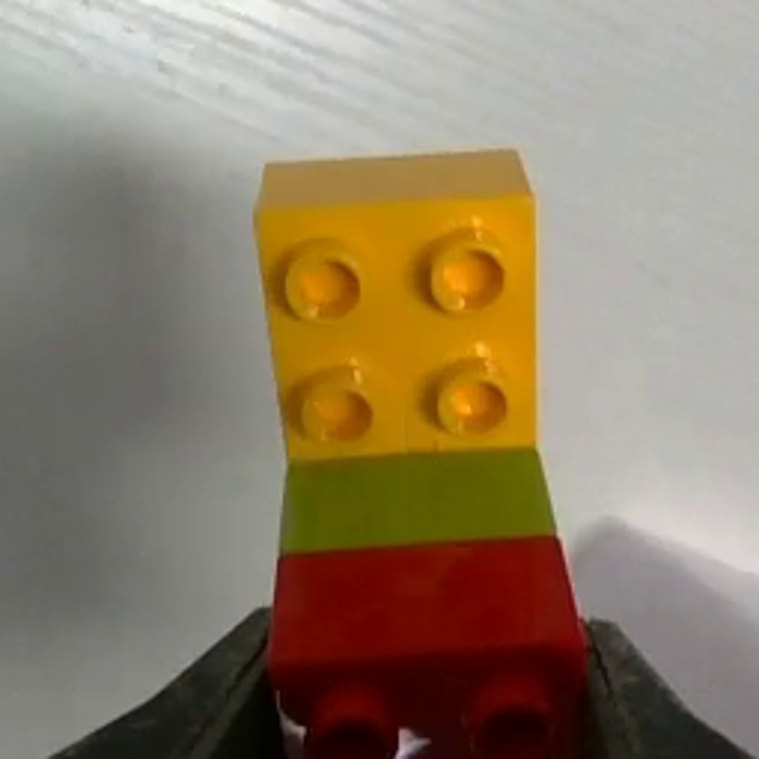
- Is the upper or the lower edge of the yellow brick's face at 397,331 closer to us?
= The upper edge.
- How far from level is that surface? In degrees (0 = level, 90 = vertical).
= 18°.
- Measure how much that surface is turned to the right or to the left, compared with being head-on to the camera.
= 0°.
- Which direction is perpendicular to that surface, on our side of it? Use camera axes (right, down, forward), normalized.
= (-0.01, 0.40, -0.92)
